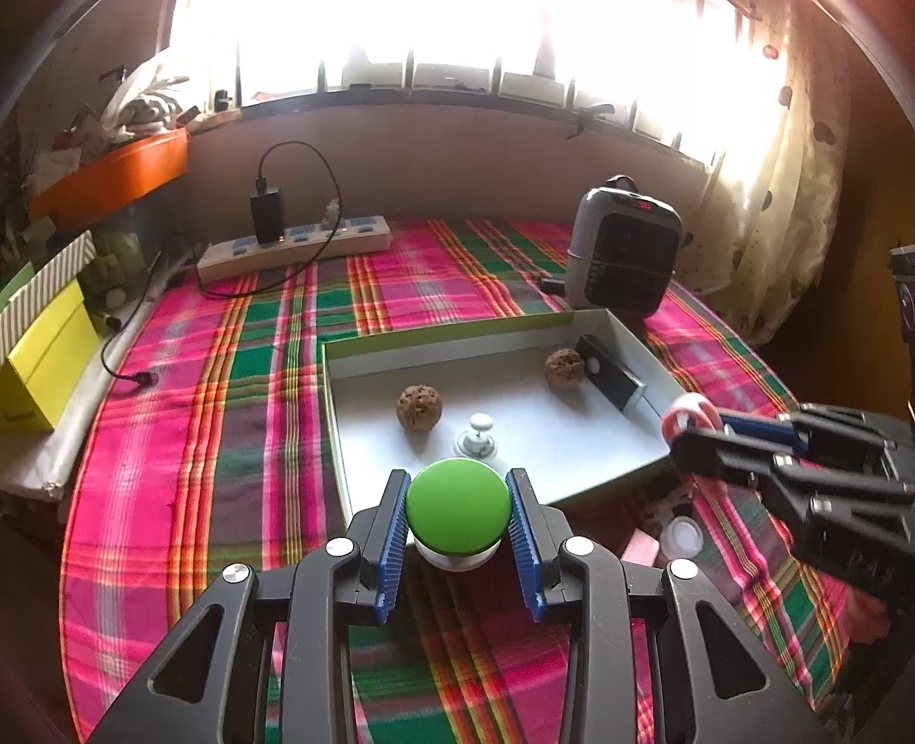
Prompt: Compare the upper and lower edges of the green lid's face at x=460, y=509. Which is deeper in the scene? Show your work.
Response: Normal (right, down, forward): [0.02, -0.65, -0.76]
Result: Upper.

